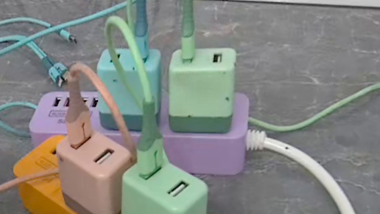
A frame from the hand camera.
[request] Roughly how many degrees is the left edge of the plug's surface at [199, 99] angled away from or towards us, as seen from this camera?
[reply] 6 deg away from us
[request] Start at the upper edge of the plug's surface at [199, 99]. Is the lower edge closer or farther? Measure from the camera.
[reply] Farther
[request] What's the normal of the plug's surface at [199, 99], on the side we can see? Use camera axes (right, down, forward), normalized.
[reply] x=-0.10, y=0.52, z=-0.85
